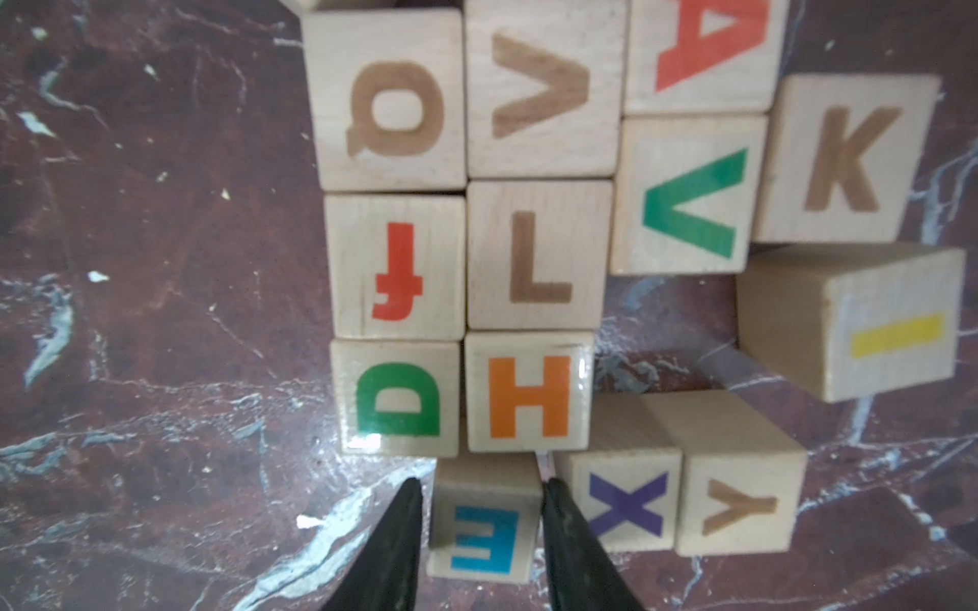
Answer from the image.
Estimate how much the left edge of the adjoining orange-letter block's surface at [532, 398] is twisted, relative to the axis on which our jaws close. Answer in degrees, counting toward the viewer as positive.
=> 0
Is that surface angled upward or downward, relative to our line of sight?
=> Down
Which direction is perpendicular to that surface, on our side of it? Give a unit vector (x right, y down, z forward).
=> (0.02, 0.27, -0.96)
